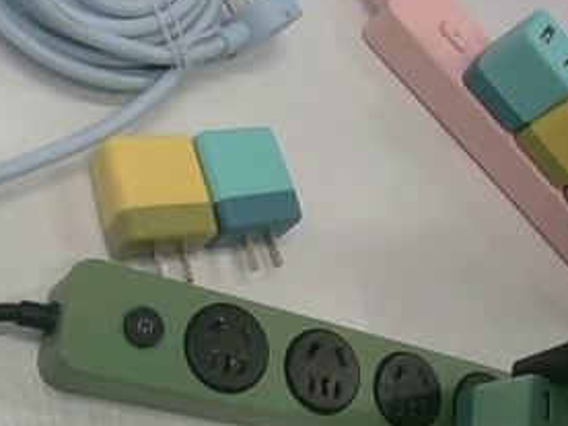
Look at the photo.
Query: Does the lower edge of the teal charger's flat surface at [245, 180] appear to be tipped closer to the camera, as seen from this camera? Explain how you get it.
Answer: Normal (right, down, forward): (0.45, -0.41, -0.79)
Result: yes
